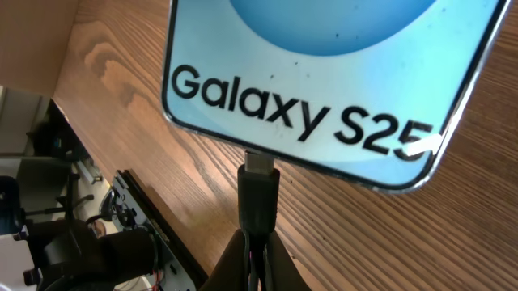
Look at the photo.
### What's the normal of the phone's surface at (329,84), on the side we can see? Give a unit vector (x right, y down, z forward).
(-0.28, 0.19, -0.94)

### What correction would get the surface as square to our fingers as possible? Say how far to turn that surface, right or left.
turn it right by 17 degrees

